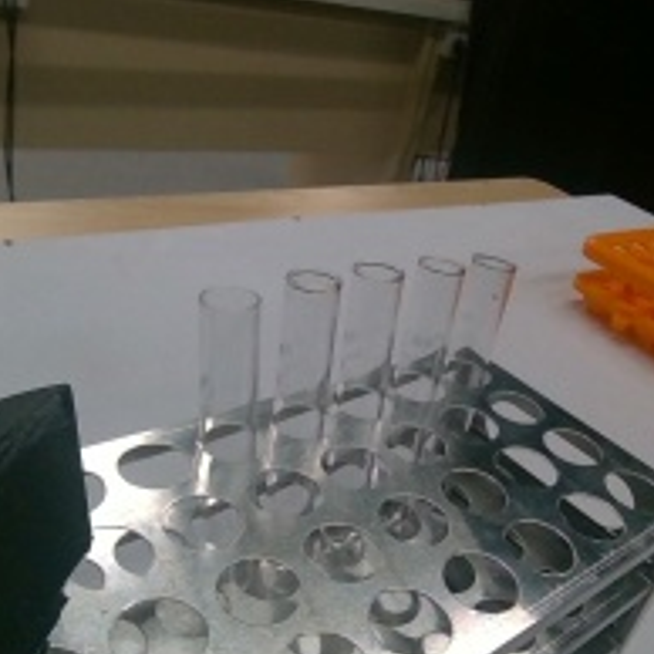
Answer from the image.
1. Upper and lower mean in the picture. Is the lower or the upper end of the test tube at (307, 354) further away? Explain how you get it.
Ends: lower (297, 436); upper (317, 271)
Axis, upper to lower (right, down, forward): x=-0.11, y=0.81, z=0.58
Result: the lower end
